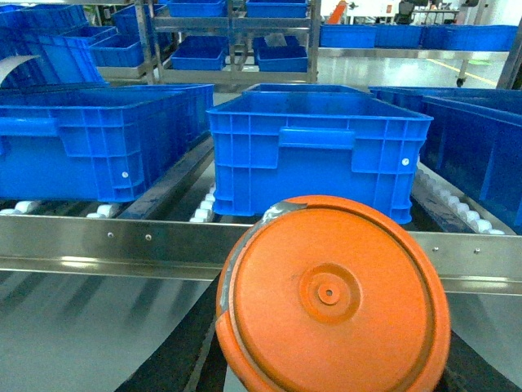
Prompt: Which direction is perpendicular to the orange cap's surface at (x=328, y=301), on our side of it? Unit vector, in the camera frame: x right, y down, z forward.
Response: x=-0.02, y=-0.28, z=-0.96

